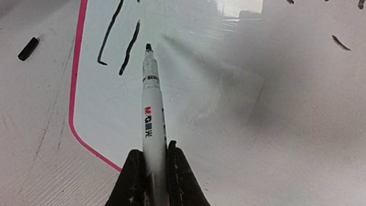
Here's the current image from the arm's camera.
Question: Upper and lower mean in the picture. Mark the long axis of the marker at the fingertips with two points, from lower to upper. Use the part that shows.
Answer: (x=158, y=205) and (x=149, y=43)

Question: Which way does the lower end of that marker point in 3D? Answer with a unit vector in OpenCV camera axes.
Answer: (0.12, 0.82, -0.56)

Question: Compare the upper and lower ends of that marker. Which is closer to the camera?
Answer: The lower end.

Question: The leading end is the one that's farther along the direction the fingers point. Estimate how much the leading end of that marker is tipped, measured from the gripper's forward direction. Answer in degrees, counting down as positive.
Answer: -13

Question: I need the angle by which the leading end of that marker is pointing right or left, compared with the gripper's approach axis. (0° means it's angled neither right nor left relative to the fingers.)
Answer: Left by 3 degrees.

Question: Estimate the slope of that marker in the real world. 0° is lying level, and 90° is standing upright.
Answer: 16 degrees.

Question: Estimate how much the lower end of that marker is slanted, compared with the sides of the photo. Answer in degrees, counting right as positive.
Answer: 3

